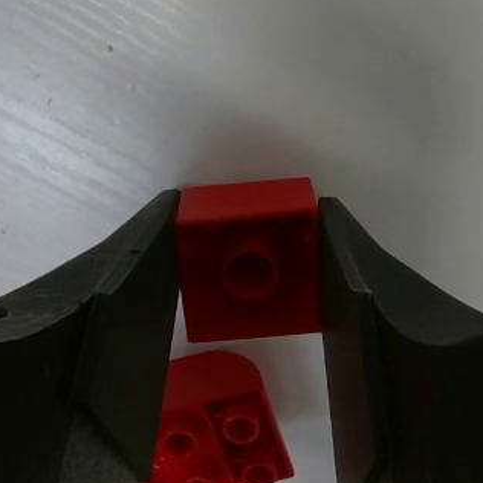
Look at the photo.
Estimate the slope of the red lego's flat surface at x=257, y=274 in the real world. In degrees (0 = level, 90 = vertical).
2 degrees.
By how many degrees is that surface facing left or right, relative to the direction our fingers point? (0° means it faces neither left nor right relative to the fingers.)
4 degrees right.
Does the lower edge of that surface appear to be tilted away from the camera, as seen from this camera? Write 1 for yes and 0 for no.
1
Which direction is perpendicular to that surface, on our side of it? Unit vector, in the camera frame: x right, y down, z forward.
(0.01, 0.46, -0.89)
